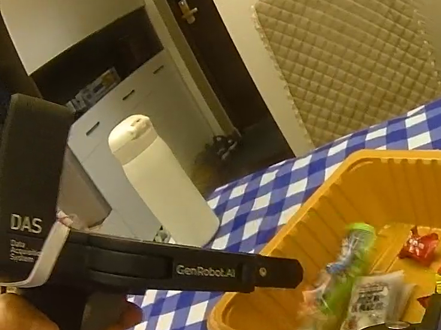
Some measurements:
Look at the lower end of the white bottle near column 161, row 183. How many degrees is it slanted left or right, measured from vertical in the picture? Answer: right by 36°
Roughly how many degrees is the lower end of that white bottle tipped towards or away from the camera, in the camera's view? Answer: away from the camera by 15°
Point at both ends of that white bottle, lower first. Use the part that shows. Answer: column 207, row 242 and column 120, row 122
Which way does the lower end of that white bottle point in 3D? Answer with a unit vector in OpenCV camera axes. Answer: x=0.56, y=0.77, z=0.30
